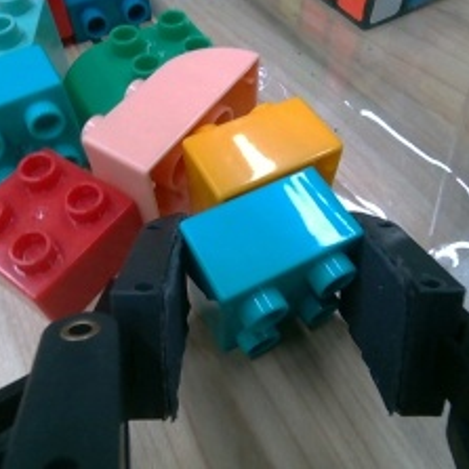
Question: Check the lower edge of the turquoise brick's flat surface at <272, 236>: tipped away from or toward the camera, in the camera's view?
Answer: toward the camera

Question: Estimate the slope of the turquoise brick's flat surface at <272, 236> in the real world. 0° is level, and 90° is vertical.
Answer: 5 deg

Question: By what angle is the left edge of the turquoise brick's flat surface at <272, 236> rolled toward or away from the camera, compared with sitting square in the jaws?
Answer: away from the camera by 4 deg

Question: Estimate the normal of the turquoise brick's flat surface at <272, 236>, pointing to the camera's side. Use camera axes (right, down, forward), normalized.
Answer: x=-0.04, y=-0.46, z=-0.89

